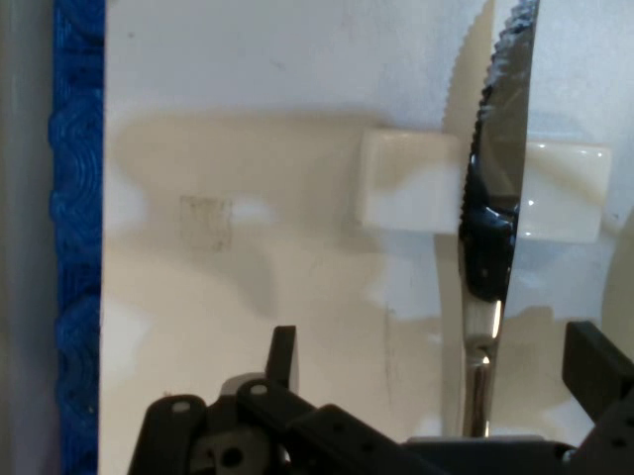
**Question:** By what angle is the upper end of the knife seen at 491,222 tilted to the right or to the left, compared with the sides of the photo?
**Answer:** To the right by 6°.

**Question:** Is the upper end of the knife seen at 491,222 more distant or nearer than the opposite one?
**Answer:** Nearer.

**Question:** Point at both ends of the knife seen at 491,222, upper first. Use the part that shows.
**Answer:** 516,0 and 470,436

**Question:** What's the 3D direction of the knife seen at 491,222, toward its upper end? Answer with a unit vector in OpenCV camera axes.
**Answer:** x=-0.01, y=-0.93, z=-0.38

